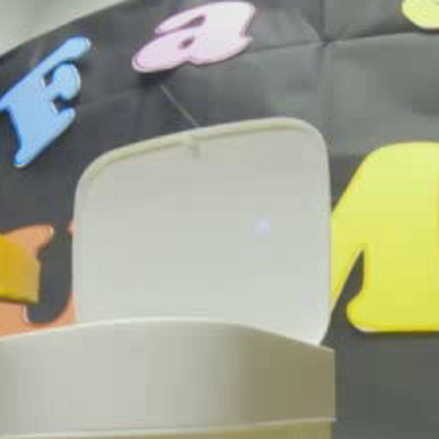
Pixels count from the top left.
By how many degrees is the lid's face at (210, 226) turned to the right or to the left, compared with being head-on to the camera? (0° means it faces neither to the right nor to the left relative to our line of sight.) 28° to the left
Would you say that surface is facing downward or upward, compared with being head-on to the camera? upward
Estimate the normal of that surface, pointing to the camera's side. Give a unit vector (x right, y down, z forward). (-0.44, -0.24, -0.87)
